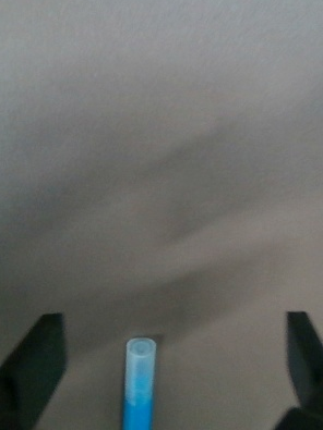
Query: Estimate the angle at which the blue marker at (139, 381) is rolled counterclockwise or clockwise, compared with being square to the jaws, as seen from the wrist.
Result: Clockwise by 6°.
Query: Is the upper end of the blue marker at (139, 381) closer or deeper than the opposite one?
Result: Closer.
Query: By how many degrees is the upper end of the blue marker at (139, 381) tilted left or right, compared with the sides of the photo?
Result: Right by 4°.
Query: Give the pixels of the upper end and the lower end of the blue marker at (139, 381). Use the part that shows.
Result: (142, 338) and (136, 429)
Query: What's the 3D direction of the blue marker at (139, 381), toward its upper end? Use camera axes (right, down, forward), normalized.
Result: [0.07, -0.96, -0.26]
